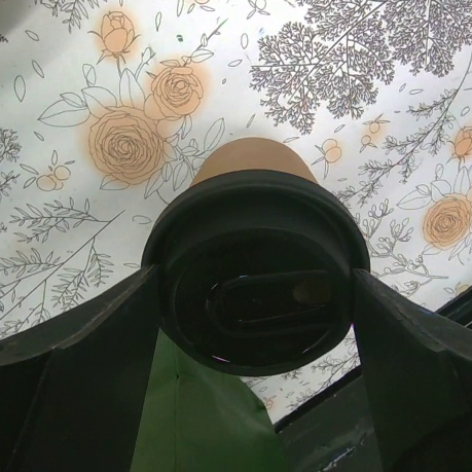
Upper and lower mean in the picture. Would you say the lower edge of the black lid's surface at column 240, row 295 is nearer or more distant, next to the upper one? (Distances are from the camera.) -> More distant
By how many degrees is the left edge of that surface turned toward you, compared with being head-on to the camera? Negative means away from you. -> 1
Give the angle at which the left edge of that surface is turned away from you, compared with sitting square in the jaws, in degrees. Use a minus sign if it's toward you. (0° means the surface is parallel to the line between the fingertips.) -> -4
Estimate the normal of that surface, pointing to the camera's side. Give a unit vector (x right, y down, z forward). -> x=0.01, y=0.42, z=-0.91
